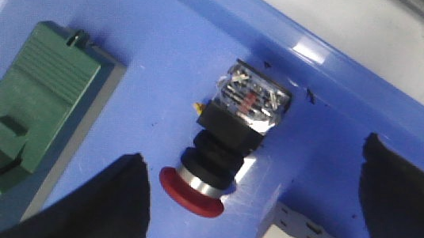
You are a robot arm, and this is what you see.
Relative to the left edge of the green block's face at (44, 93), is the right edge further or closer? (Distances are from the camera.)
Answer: closer
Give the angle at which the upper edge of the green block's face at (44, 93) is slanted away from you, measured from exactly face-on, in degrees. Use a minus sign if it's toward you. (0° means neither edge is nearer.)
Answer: 0
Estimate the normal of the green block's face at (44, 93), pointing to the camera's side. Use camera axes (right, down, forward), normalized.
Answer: (-0.25, 0.06, -0.97)
